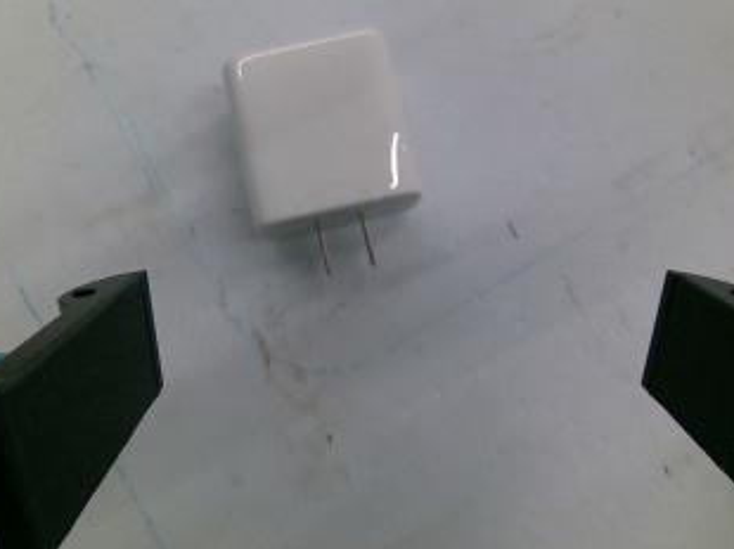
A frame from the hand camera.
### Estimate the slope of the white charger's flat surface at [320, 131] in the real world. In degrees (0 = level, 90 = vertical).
2°

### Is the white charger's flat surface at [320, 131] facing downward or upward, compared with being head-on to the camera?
up

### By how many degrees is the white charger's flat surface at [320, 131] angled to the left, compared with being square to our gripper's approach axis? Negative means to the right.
-1

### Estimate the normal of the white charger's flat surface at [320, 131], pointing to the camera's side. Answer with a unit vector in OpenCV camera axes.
x=0.03, y=-0.10, z=-0.99

